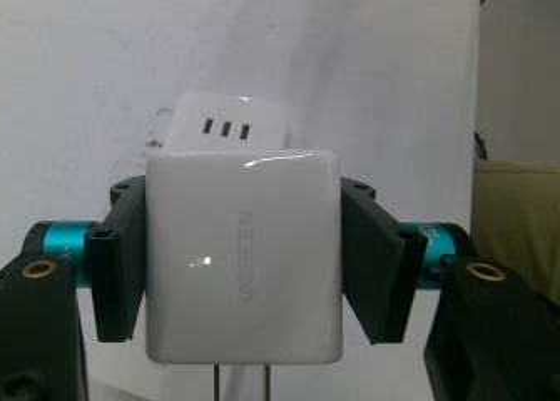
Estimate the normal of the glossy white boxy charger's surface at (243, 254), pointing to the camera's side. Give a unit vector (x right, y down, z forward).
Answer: x=0.17, y=-0.08, z=-0.98
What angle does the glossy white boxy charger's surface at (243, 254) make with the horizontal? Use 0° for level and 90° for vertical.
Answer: 18 degrees
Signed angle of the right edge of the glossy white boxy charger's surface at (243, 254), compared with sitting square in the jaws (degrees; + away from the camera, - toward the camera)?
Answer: -2
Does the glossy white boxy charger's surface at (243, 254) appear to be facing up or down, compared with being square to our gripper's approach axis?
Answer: up
